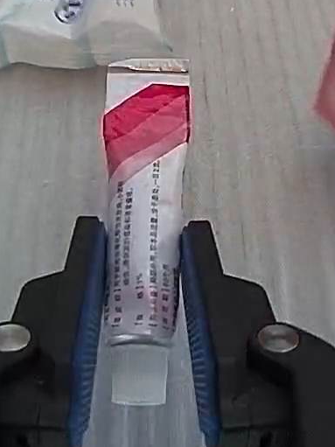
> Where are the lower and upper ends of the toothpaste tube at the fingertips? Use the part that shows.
(134,406) and (154,59)
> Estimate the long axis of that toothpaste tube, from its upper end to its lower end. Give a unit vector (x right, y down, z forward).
(-0.04, 0.98, -0.20)
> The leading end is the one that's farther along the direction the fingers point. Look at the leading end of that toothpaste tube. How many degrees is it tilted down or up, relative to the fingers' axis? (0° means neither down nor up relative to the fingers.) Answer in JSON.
{"direction": "up", "degrees": 50}
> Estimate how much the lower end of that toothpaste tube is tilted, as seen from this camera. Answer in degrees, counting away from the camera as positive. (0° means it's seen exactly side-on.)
-11
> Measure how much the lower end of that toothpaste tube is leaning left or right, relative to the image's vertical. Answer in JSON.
{"direction": "left", "degrees": 3}
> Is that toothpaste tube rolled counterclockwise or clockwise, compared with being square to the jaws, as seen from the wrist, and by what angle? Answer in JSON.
{"direction": "clockwise", "degrees": 4}
